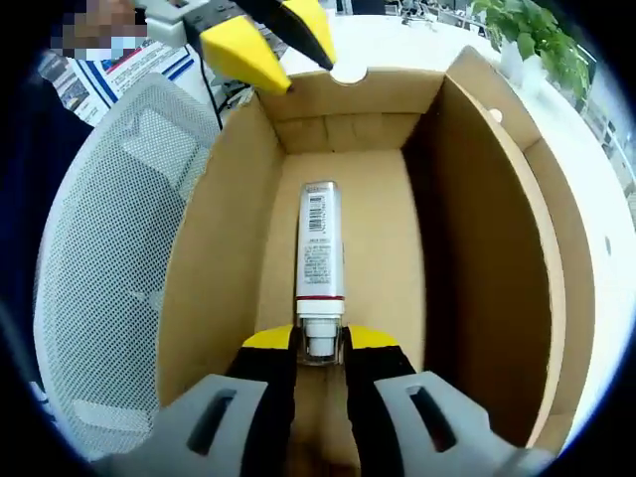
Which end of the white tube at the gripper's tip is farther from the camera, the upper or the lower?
upper
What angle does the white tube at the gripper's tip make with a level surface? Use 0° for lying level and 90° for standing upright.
1 deg
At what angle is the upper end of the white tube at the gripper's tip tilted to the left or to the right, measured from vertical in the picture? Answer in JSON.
{"direction": "left", "degrees": 1}
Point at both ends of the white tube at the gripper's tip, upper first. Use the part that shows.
[318, 181] and [321, 365]
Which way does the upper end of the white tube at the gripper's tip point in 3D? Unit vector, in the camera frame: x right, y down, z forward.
x=-0.01, y=-0.93, z=0.38
